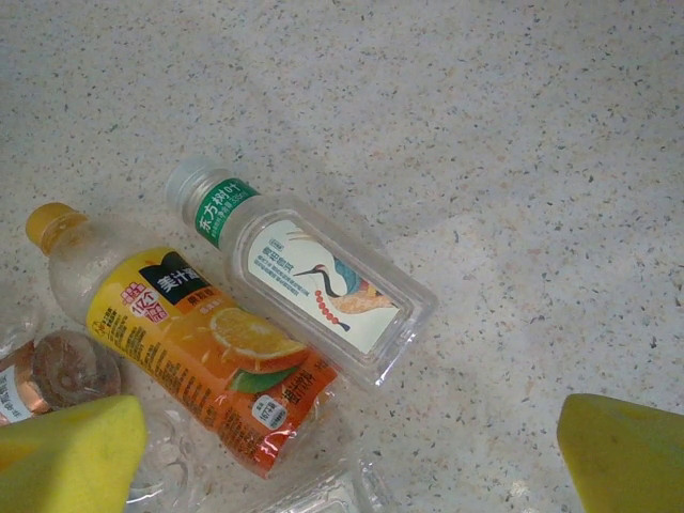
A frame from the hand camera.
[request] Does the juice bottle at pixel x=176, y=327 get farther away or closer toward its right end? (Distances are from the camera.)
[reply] Closer.
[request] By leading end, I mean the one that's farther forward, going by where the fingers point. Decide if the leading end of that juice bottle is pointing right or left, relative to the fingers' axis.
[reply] Left.
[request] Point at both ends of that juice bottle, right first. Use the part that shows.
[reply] x=299, y=431 and x=37, y=209
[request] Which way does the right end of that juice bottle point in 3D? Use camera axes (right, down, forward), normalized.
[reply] (0.80, 0.55, -0.24)
